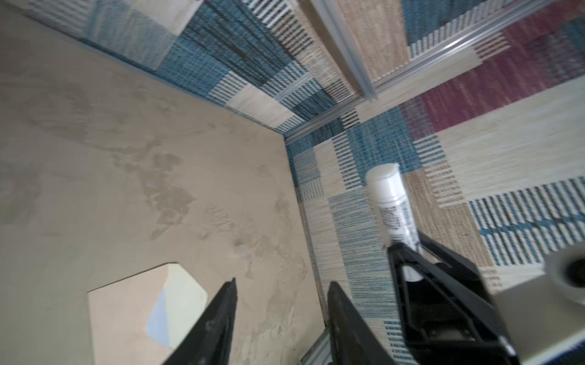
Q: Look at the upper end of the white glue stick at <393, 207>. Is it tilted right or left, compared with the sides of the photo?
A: Left.
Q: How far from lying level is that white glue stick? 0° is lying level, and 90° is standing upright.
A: 2°.
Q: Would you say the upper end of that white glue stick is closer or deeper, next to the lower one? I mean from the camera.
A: Closer.
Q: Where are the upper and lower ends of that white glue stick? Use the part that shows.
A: <377, 165> and <410, 254>
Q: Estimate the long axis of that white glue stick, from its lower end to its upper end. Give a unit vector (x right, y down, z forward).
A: [-0.43, -0.87, -0.24]
